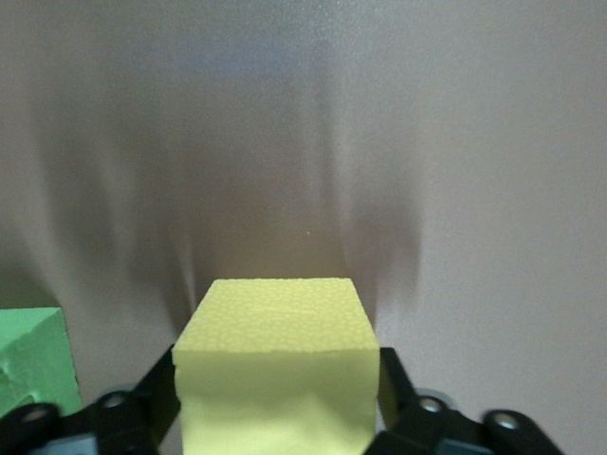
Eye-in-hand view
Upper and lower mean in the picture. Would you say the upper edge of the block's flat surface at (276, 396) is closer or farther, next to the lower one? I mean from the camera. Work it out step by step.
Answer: Normal (right, down, forward): [0.04, 0.19, -0.98]
Result: closer
